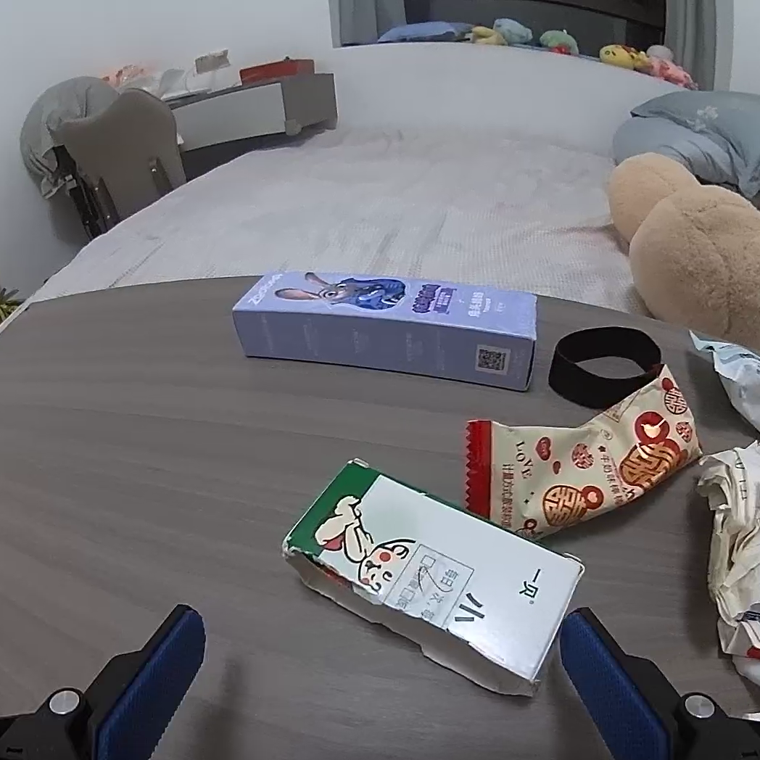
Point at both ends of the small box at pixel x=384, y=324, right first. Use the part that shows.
x=534, y=348 and x=233, y=313
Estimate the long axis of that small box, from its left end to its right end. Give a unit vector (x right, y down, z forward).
[0.96, 0.14, -0.25]
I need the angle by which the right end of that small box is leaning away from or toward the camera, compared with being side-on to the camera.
16° toward
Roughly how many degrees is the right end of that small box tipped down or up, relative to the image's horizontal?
7° down
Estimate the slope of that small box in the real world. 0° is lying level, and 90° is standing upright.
1°
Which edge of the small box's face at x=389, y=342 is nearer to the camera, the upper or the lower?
upper
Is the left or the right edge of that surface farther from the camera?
left
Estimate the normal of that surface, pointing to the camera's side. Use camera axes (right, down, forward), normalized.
[-0.28, 0.59, -0.76]
